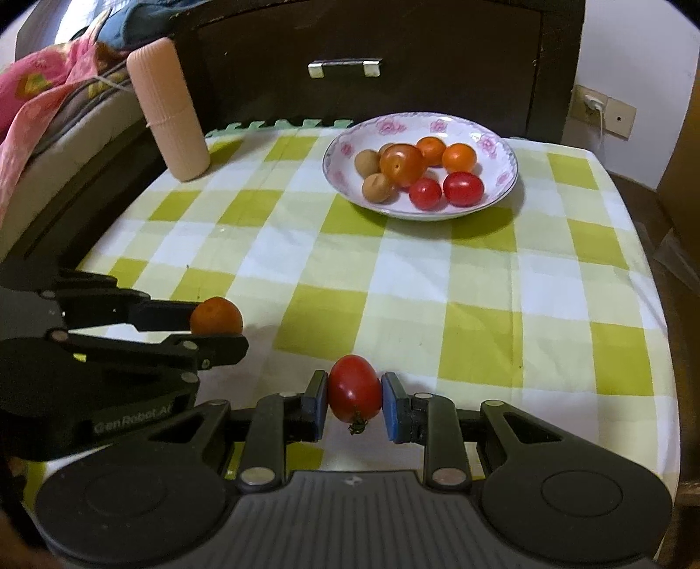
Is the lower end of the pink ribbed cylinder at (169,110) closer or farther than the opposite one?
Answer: Farther.
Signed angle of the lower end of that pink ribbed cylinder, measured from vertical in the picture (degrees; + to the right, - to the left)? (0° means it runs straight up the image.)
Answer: 21
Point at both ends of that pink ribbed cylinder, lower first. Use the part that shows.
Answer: (196,177) and (146,45)
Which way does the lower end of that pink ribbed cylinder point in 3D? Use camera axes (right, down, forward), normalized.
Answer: [0.09, 0.62, 0.78]
